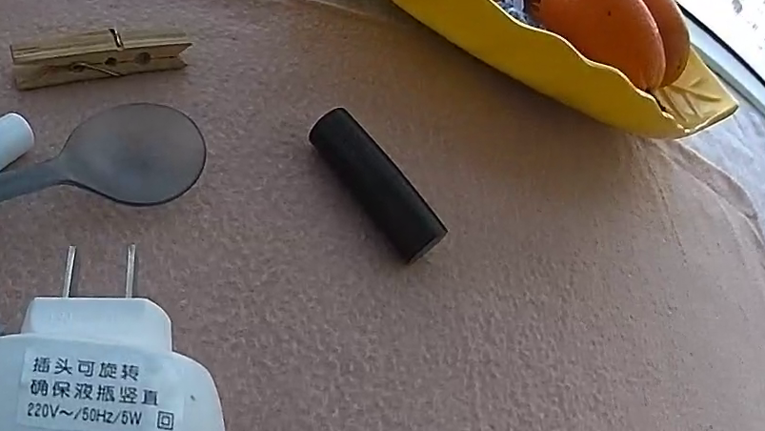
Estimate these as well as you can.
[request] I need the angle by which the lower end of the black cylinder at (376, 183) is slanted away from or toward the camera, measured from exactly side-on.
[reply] 14° toward the camera.
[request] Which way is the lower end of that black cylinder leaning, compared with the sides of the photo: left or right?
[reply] Right.
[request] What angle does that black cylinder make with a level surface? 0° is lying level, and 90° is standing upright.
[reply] 1°.
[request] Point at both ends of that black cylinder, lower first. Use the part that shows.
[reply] (429, 251) and (320, 118)
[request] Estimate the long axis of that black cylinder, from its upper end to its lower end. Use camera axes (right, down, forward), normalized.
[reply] [0.61, 0.76, -0.20]
